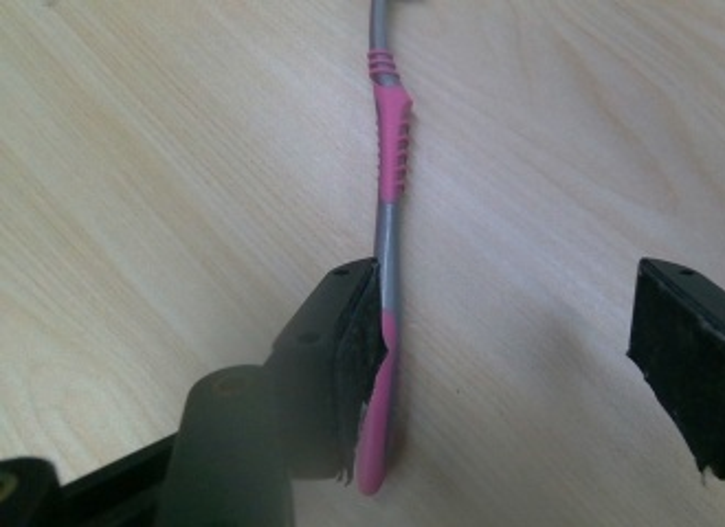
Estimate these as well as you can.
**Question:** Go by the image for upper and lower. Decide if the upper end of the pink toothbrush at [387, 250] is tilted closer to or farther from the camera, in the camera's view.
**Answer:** farther from the camera

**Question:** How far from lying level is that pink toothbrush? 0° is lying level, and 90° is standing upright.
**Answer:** 1 degree

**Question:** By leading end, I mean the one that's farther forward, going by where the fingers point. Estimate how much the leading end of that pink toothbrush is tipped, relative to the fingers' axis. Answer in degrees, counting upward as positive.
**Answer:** 61

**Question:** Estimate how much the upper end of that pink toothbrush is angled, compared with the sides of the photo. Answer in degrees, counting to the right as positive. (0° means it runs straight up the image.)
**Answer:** 1

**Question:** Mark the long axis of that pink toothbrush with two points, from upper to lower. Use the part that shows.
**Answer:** [393, 1] and [383, 494]

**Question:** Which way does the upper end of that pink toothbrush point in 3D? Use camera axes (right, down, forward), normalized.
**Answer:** [0.03, -0.98, 0.19]

